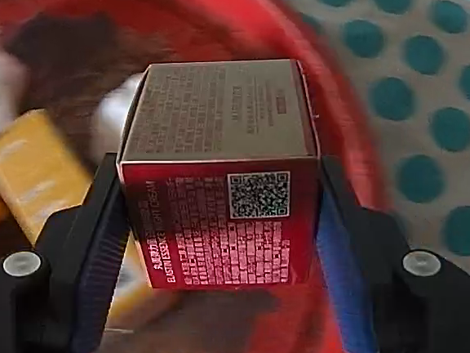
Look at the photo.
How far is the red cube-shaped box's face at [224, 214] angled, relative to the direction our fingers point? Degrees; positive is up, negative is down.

-8

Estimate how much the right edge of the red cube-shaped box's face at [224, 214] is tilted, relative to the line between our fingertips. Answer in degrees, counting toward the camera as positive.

2

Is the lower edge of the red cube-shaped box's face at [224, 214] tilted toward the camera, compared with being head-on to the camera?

Nope.

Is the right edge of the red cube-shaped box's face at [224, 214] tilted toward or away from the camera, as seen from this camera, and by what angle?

Toward the camera by 1 deg.

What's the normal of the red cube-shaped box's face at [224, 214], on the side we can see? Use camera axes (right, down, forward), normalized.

x=0.00, y=0.62, z=-0.78

